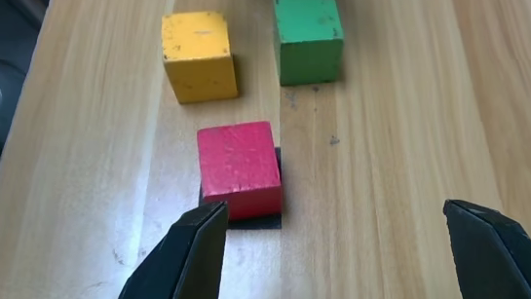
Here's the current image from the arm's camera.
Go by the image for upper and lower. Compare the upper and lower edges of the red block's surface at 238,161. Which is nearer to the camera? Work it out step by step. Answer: Normal (right, down, forward): (0.00, -0.46, -0.89)
Result: the lower edge
